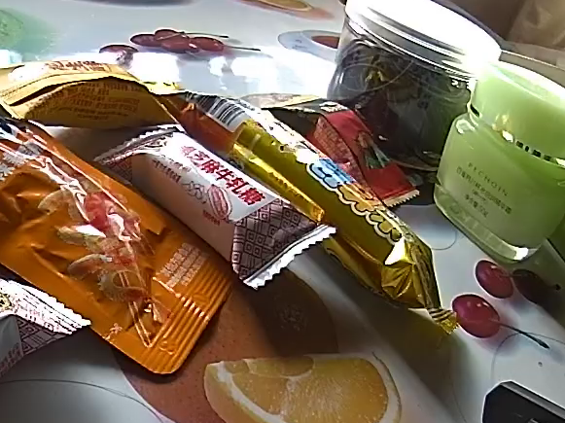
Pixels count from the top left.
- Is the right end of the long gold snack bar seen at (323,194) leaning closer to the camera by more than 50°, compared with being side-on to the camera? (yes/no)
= No
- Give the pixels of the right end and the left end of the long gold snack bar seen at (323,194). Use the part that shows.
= (457,320) and (175,82)
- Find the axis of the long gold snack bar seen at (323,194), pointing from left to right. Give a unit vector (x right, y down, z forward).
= x=0.68, y=0.58, z=-0.44
